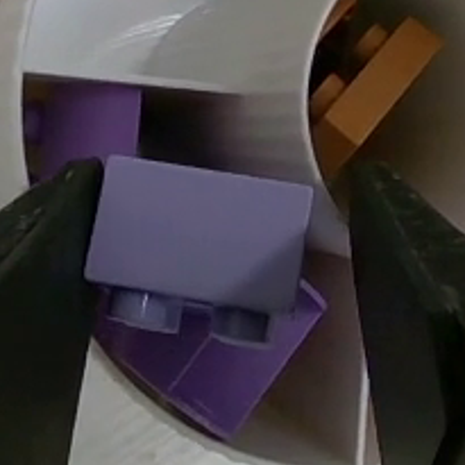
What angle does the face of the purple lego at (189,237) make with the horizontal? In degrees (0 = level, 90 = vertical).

23 degrees

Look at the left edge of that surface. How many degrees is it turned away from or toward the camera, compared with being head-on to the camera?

4 degrees away

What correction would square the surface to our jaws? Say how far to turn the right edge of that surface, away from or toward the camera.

Turn it 1 degree toward the camera

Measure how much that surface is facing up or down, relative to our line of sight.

3 degrees down

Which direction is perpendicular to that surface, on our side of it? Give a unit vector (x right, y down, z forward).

(-0.02, 0.05, -1.00)

